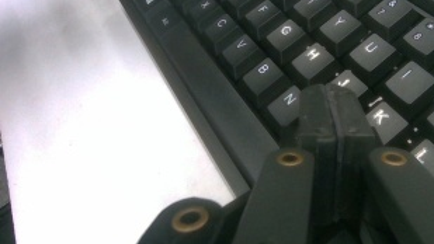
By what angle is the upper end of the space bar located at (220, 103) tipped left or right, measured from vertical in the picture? 33 degrees left
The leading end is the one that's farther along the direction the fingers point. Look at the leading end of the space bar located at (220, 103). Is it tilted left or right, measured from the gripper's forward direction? left
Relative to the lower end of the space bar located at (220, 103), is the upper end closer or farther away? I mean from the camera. farther away
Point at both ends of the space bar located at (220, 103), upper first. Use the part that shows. (172, 30) and (267, 173)
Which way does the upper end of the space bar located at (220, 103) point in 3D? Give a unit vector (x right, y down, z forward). [-0.43, -0.70, 0.57]
